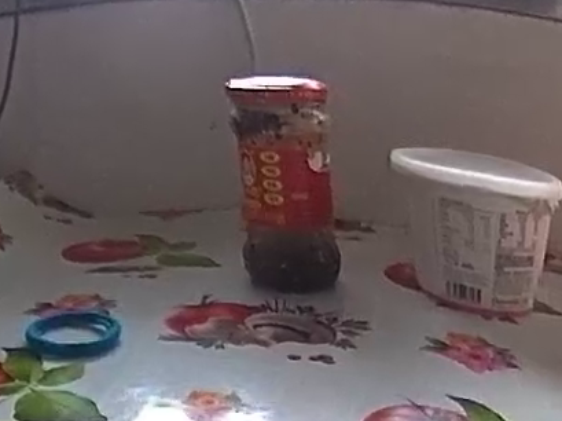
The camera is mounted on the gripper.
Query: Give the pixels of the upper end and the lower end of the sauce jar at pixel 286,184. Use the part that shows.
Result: 275,76 and 291,294
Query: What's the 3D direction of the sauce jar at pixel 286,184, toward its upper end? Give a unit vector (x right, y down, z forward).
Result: x=-0.01, y=-0.97, z=-0.24
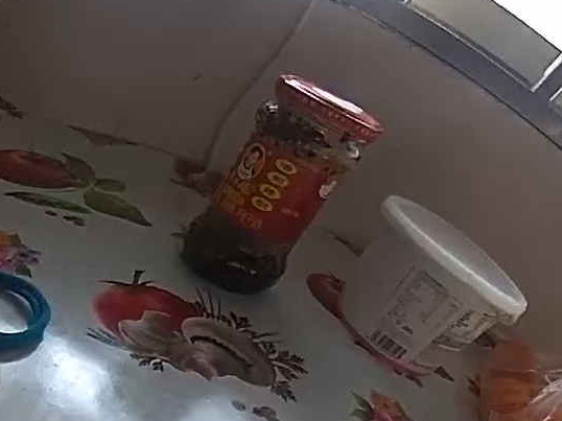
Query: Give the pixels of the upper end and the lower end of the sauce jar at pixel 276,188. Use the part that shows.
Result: 338,95 and 217,286
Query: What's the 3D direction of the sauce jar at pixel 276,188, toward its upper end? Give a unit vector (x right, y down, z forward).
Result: x=0.48, y=-0.82, z=-0.30
